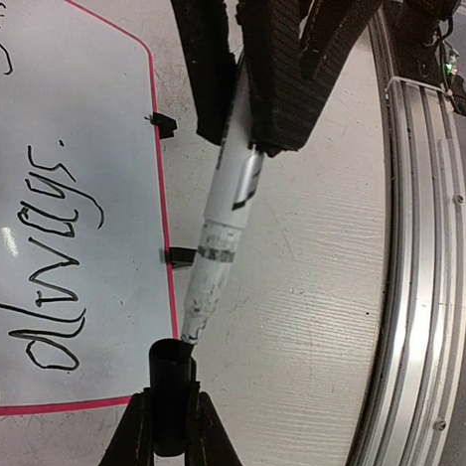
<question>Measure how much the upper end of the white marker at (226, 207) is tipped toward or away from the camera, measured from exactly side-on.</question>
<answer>toward by 4 deg</answer>
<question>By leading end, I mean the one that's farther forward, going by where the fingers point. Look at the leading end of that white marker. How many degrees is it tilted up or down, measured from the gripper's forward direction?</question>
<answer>up by 74 deg</answer>
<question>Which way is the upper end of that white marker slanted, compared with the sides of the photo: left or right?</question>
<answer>right</answer>
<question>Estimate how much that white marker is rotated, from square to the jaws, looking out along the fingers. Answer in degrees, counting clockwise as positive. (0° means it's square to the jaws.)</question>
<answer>12</answer>
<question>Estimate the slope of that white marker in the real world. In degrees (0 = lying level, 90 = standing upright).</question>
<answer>26 deg</answer>
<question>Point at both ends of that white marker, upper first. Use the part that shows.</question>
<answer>(253, 68) and (193, 344)</answer>
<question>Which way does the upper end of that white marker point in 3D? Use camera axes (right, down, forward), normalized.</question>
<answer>(0.22, -0.97, -0.13)</answer>
